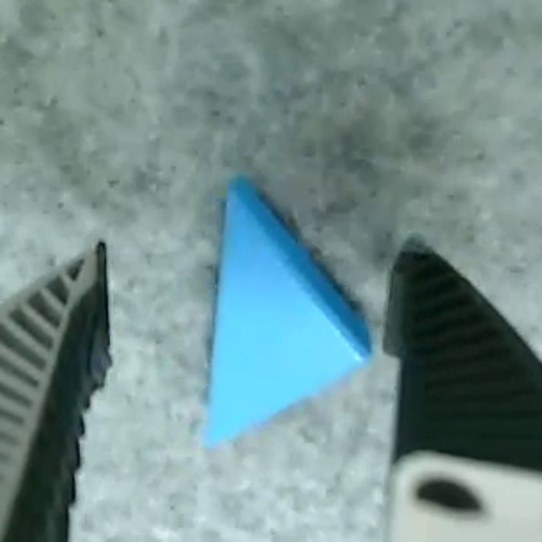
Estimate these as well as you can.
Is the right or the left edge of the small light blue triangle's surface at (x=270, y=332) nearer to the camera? right
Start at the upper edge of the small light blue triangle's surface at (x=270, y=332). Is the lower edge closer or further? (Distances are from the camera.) further
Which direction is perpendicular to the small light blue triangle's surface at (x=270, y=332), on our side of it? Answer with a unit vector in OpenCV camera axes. x=-0.14, y=0.53, z=-0.84
